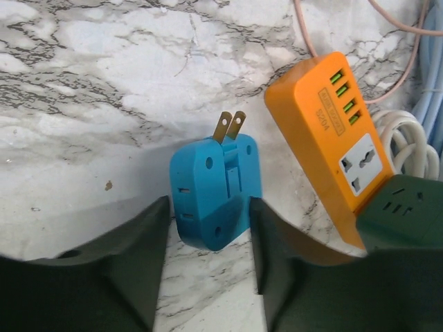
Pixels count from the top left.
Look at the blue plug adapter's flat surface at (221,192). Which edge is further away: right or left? Right
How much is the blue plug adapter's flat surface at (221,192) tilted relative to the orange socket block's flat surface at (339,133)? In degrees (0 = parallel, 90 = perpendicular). 25°
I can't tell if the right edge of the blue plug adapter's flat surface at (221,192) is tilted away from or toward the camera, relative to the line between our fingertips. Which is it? Away
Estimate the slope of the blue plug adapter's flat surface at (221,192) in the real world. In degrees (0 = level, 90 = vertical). 24°
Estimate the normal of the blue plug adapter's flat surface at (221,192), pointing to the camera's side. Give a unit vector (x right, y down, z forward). x=0.74, y=-0.01, z=-0.67
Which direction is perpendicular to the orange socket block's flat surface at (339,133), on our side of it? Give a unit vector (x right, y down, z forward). x=0.41, y=0.11, z=-0.90
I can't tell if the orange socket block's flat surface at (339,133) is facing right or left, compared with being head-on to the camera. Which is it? Right
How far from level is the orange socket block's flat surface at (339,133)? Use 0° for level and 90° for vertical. 0°
